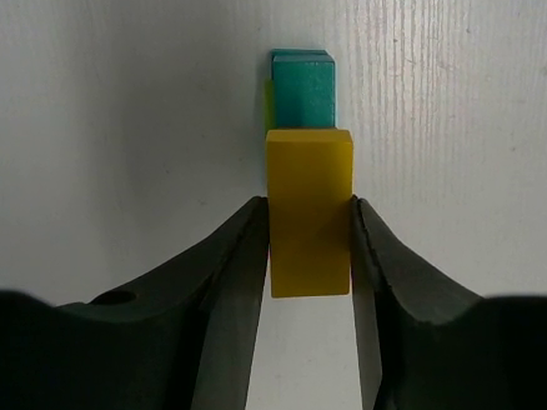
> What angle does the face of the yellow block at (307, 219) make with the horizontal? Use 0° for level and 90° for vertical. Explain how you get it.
Normal (right, down, forward): x=-0.04, y=0.36, z=-0.93
Up: x=-0.04, y=0.40, z=-0.92
Result: 2°
